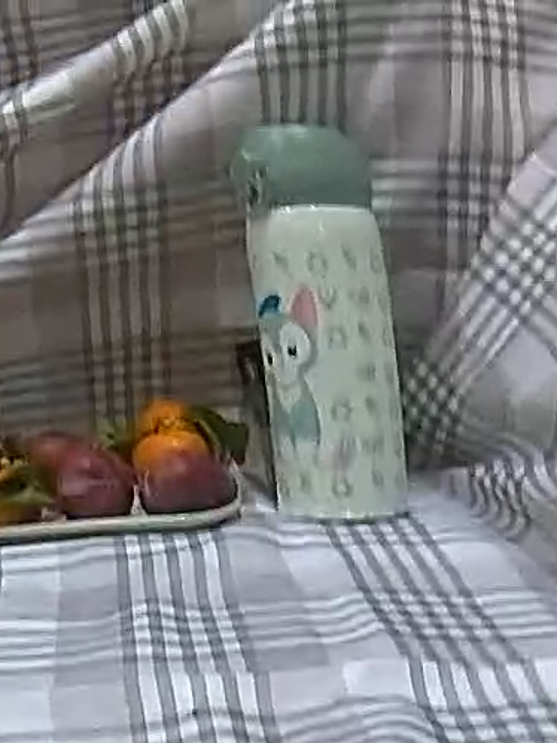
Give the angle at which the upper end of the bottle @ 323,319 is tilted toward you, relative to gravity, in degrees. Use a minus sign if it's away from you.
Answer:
-13
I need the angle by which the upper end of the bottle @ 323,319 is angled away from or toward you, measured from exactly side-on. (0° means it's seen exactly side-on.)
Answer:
3° away
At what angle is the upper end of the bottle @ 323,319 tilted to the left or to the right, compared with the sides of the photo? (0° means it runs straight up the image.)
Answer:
8° left
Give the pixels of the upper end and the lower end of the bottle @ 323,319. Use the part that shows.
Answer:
289,123 and 346,519
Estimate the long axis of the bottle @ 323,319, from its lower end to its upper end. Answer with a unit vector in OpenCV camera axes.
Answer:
x=-0.09, y=-1.00, z=0.01
